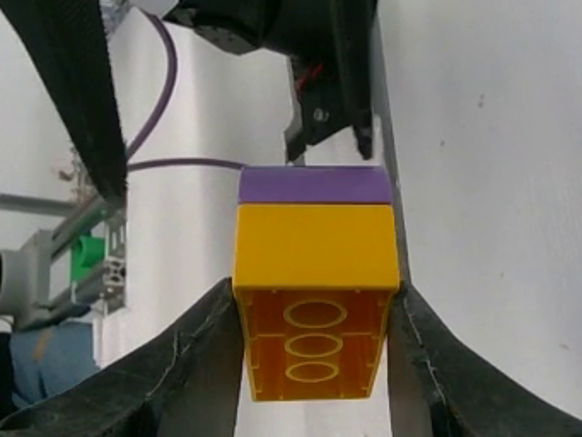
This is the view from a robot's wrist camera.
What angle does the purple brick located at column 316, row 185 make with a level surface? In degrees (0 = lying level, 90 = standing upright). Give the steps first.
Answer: Ends: left column 239, row 185; right column 391, row 185
Axis, right to left (right, down, forward): (-1.00, 0.00, 0.02)
Up: (-0.83, -0.13, -0.55)
Result: 55°.
